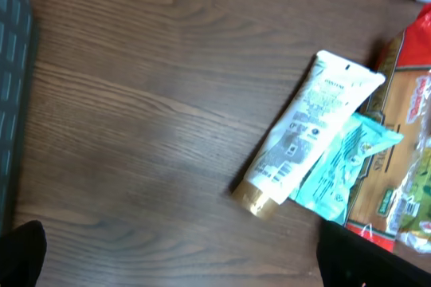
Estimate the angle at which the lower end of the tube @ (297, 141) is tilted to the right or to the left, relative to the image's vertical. 35 degrees to the left
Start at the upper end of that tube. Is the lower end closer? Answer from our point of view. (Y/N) Y
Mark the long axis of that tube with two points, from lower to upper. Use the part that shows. (248, 210) and (353, 61)
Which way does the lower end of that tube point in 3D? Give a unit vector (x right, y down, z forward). [-0.59, 0.78, -0.23]
